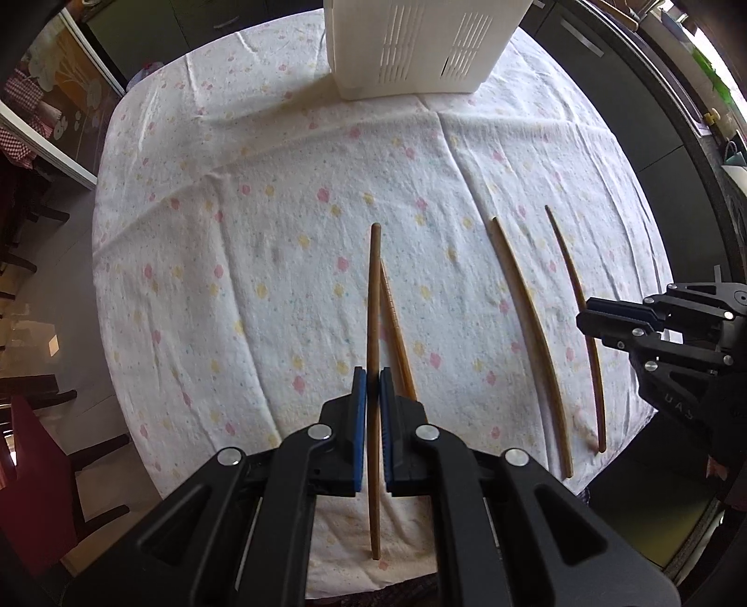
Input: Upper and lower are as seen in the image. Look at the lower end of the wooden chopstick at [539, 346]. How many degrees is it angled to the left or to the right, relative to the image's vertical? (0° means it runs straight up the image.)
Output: 17° to the right
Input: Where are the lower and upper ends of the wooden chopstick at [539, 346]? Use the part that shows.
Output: [568, 478] and [488, 220]
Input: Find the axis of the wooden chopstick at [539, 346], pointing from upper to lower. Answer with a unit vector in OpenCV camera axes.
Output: (0.38, 0.92, -0.08)
